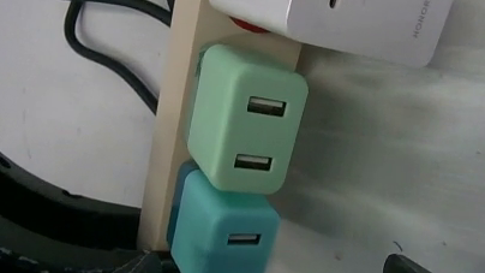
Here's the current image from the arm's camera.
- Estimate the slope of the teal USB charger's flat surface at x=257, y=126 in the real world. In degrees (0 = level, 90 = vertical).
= 62 degrees
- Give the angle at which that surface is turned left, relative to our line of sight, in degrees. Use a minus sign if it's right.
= -19
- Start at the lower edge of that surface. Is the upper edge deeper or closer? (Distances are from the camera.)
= closer
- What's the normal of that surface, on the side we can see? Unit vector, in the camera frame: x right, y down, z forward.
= [0.28, 0.32, -0.90]
